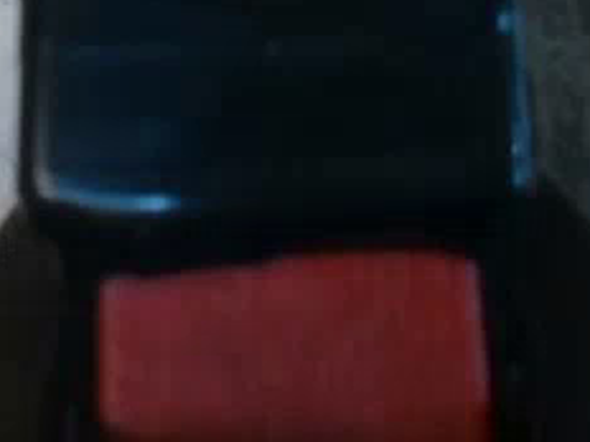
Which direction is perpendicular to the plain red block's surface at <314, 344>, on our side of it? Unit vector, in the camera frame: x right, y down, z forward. [0.02, 0.20, -0.98]
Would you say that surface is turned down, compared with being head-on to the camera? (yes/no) Yes
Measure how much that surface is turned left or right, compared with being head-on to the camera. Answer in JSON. {"direction": "right", "degrees": 2}
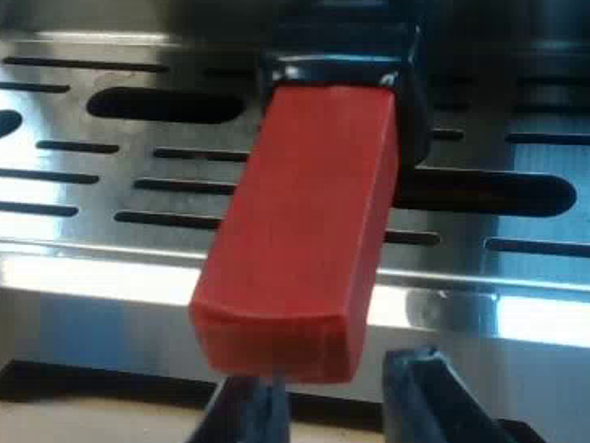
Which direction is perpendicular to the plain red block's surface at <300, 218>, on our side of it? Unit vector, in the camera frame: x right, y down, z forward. [-0.14, -0.70, -0.70]
